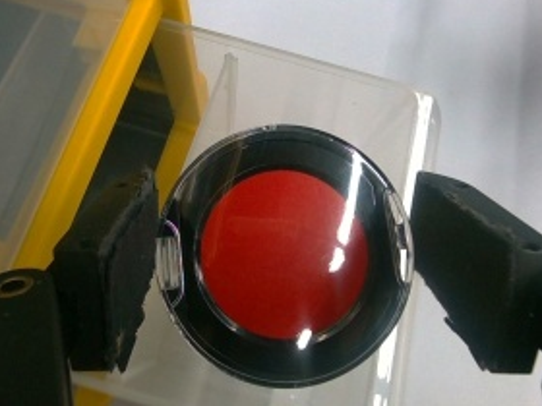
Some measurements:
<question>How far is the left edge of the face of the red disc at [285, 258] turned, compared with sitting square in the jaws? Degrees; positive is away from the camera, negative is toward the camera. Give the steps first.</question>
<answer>Normal (right, down, forward): [0.06, -0.14, -0.99]
Line between the fingertips: [1.00, 0.00, 0.05]
Result: 0</answer>
